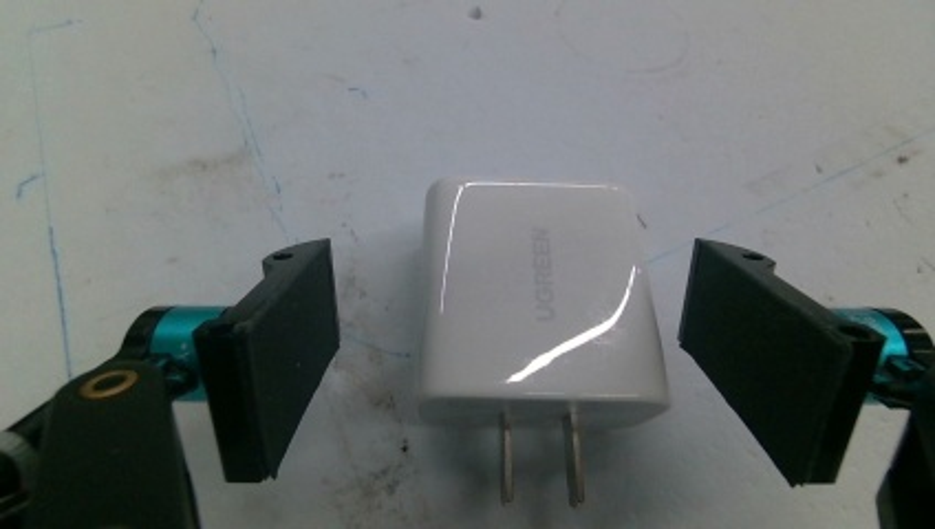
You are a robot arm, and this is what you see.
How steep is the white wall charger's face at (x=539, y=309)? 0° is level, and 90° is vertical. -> 0°.
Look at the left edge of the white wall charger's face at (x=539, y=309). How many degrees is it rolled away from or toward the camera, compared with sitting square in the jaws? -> 3° toward the camera.
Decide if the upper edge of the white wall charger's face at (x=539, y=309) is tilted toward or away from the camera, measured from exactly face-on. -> Away from the camera.
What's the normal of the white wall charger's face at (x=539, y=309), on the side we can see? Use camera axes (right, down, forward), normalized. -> [0.06, -0.50, -0.86]
